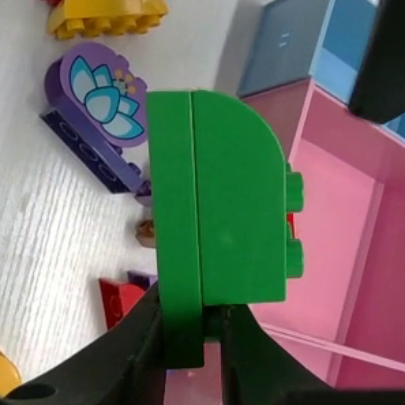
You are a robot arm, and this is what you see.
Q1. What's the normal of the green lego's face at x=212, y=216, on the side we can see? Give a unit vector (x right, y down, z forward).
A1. [-0.05, 0.19, -0.98]

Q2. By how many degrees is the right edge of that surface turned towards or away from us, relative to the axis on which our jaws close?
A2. 1 deg towards us.

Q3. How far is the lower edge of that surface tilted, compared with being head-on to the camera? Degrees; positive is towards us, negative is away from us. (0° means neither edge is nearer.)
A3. -12

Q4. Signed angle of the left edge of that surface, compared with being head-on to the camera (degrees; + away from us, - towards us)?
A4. 2

